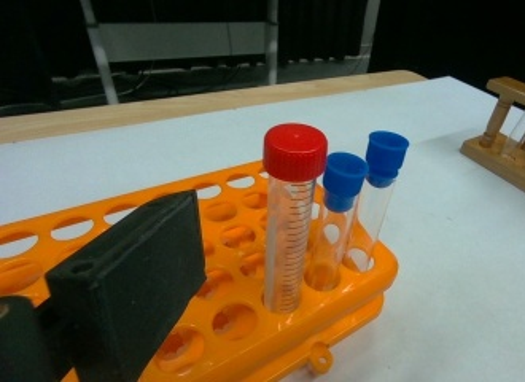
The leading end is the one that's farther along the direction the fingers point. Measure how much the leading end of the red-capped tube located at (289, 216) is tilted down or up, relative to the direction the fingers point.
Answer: Down by 72 degrees
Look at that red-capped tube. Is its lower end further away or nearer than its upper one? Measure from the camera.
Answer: Further away
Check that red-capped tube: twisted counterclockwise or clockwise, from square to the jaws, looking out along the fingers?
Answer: Clockwise
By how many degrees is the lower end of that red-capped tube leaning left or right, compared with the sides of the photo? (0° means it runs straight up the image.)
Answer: Left by 5 degrees
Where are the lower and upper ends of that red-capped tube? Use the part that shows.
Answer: (281, 313) and (296, 123)
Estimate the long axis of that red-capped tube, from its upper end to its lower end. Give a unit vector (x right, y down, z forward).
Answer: [-0.02, 0.80, 0.60]
